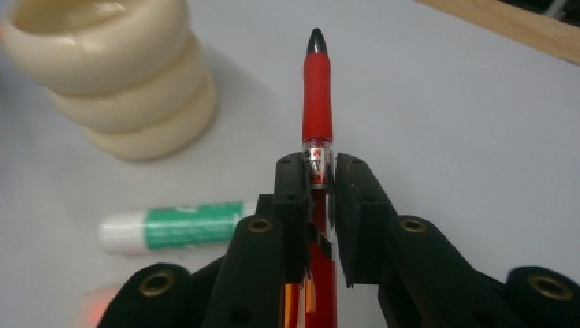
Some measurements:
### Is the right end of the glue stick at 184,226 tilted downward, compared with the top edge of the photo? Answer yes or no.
no

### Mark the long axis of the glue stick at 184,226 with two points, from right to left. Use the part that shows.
256,214 and 99,240

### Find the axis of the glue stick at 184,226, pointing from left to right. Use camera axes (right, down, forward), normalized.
(0.99, -0.17, 0.01)

